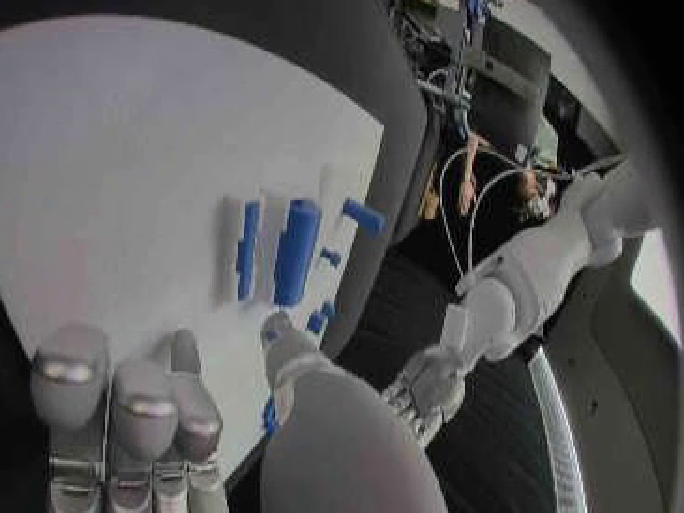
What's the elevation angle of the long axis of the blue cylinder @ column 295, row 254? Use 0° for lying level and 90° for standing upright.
3°
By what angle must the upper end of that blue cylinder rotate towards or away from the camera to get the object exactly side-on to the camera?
Turn it away from the camera by 21°
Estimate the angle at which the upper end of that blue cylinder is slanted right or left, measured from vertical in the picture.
Right by 14°
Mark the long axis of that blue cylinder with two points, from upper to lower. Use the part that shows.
column 309, row 200 and column 282, row 306
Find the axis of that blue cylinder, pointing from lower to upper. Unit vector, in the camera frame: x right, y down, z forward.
[0.38, -0.88, -0.30]
